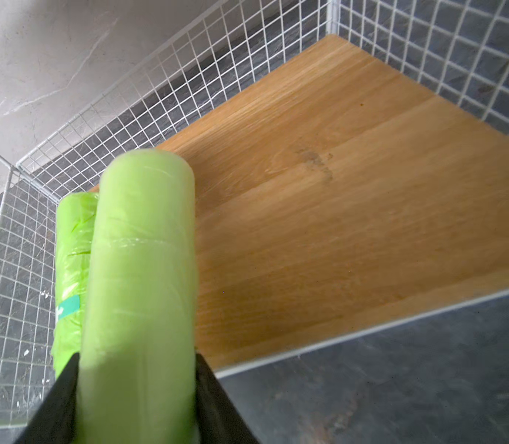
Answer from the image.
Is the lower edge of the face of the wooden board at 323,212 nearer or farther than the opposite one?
nearer
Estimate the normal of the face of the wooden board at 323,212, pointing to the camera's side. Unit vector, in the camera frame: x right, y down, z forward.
x=-0.17, y=-0.43, z=-0.89
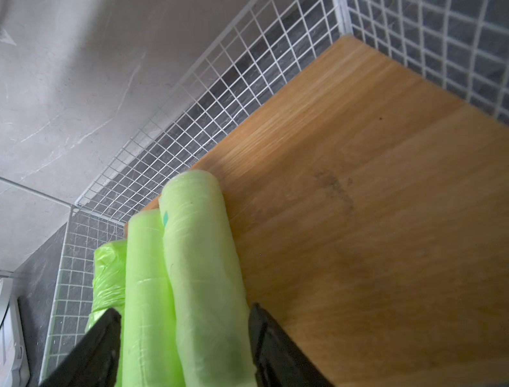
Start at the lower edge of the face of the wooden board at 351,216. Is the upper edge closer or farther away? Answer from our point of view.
farther away
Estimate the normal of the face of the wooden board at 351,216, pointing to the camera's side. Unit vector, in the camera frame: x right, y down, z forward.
x=-0.46, y=-0.33, z=-0.83
